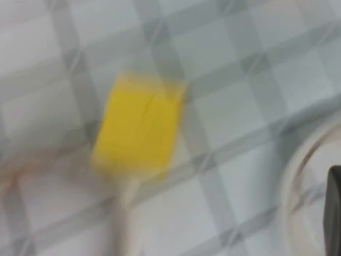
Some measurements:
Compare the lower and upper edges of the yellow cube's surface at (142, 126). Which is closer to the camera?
lower
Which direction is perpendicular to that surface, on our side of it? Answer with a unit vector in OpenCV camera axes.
[-0.06, -0.21, -0.98]
